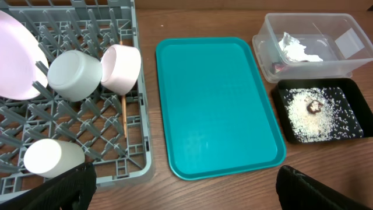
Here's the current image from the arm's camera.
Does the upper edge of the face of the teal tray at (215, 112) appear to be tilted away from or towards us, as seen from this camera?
Away

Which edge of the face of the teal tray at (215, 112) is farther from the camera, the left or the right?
Right

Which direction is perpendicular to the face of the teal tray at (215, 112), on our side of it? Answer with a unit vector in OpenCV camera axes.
[0.13, -0.41, -0.90]

